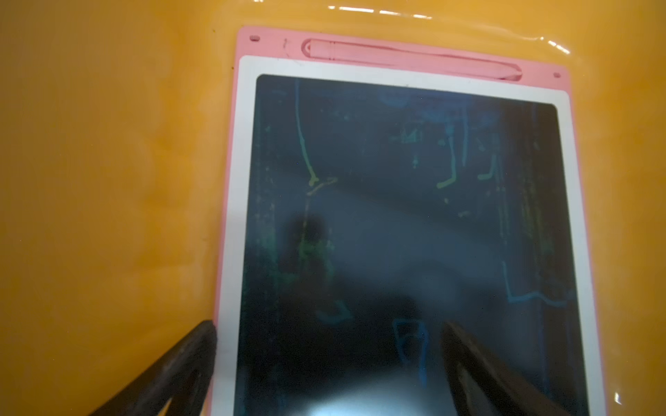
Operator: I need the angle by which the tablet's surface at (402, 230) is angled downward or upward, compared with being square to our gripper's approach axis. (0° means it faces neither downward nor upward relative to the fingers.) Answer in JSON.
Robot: {"direction": "up", "degrees": 32}
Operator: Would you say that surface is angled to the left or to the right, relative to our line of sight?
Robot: Right.
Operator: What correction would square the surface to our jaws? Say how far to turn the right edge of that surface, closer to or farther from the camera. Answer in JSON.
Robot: {"turn": "closer", "degrees": 7}
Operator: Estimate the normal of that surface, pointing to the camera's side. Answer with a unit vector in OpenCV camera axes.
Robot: x=0.13, y=-0.07, z=-0.99
